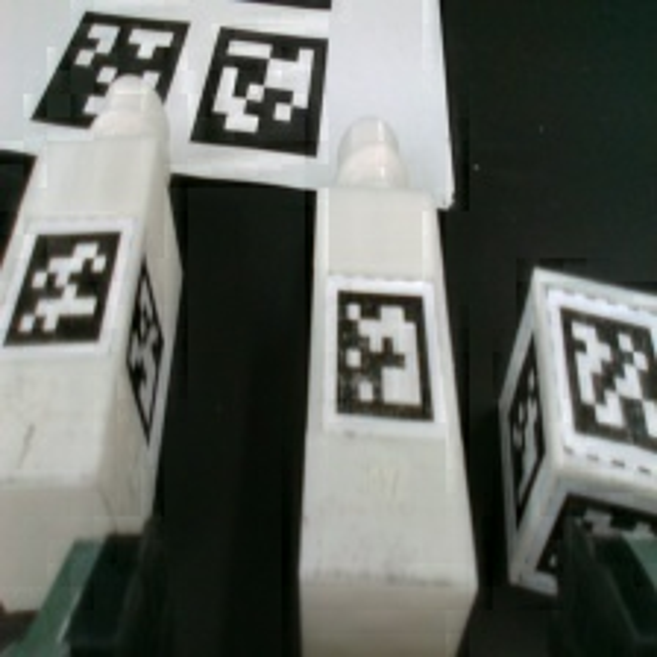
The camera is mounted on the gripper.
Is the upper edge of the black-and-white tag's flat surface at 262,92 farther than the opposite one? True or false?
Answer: true
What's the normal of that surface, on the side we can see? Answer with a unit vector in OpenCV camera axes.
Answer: x=0.03, y=-0.67, z=-0.74
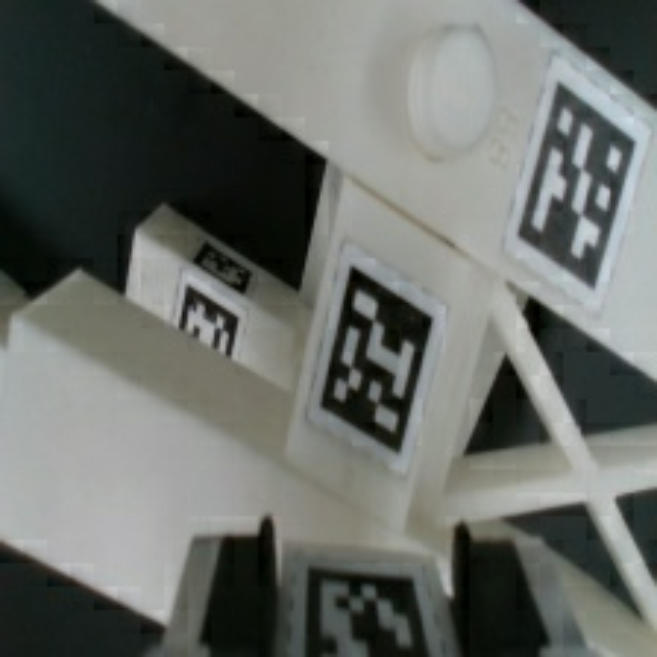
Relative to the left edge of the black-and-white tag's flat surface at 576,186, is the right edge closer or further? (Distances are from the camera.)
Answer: further
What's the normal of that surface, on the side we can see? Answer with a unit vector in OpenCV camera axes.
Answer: x=0.07, y=0.26, z=-0.96
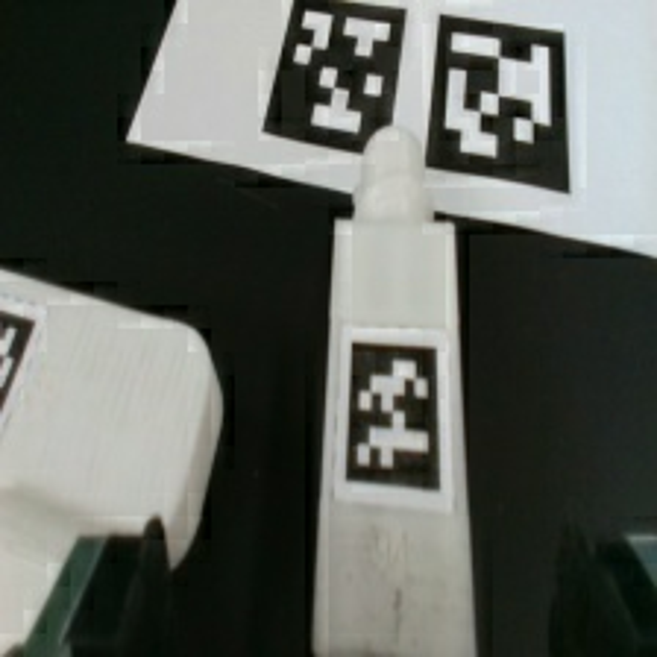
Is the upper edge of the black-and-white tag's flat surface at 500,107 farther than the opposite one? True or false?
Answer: true
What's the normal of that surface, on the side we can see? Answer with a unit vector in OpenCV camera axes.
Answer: x=-0.08, y=-0.54, z=-0.84
